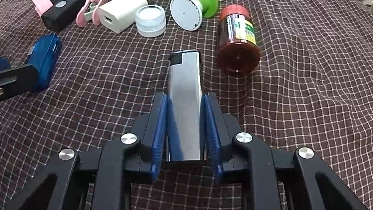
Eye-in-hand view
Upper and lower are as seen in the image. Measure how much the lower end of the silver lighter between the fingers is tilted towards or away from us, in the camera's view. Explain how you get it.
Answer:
Ends: lower (185,161); upper (184,50)
Axis, upper to lower (right, down, forward): (0.01, 0.86, -0.51)
Result: 33° towards us.
